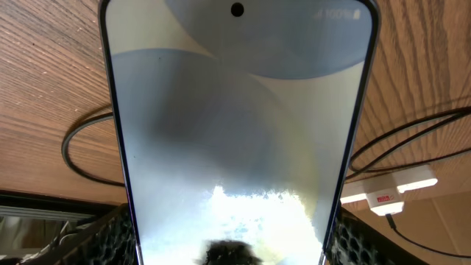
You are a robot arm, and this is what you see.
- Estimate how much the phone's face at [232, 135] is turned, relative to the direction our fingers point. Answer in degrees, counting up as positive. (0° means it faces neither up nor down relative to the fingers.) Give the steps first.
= Normal (right, down, forward): x=-0.03, y=0.45, z=-0.89
Fingers: x=0.01, y=-0.44, z=0.90
Result: -1
